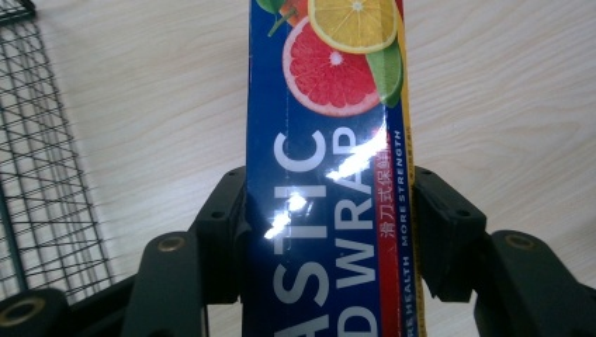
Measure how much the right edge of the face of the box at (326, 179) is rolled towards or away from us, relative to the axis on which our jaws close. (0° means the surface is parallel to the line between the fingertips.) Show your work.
Normal (right, down, forward): x=-0.04, y=-0.17, z=-0.98
Line between the fingertips: x=1.00, y=0.00, z=0.00
Result: Towards us by 2 deg

